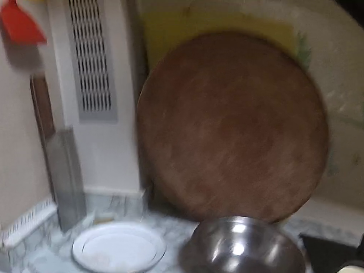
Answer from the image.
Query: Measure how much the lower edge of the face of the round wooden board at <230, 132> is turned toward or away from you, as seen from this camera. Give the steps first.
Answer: Normal (right, down, forward): x=0.00, y=0.20, z=-0.98
Result: away by 10 degrees
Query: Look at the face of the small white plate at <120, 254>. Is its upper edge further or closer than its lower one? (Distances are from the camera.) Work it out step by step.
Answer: Normal (right, down, forward): x=0.04, y=-0.99, z=-0.14
Result: further
